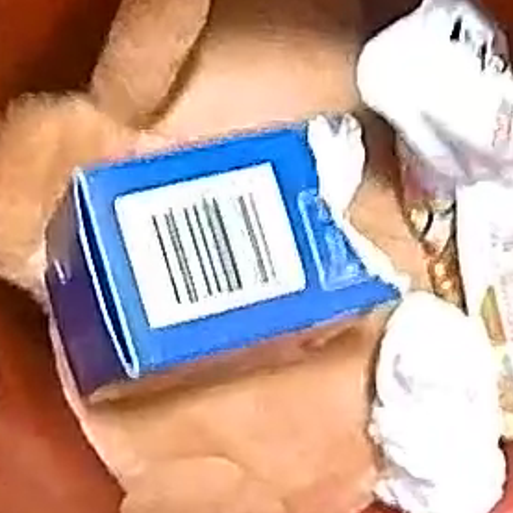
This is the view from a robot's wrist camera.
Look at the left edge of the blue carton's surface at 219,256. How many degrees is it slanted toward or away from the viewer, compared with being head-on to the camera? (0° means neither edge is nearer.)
17° toward the viewer.

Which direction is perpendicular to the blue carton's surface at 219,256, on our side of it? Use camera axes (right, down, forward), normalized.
[0.32, -0.12, -0.94]

